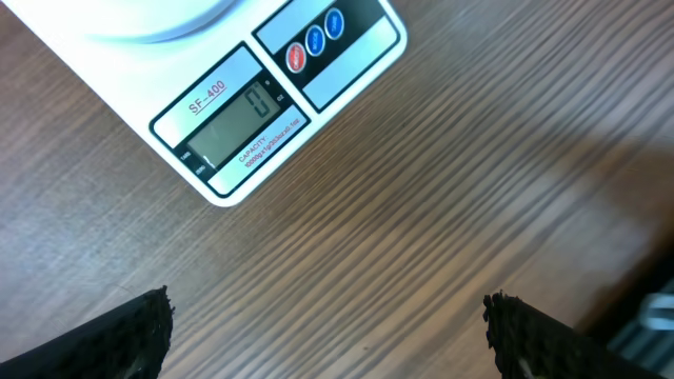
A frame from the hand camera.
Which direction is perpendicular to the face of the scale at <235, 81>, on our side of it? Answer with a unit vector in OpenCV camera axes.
x=0.25, y=0.19, z=-0.95
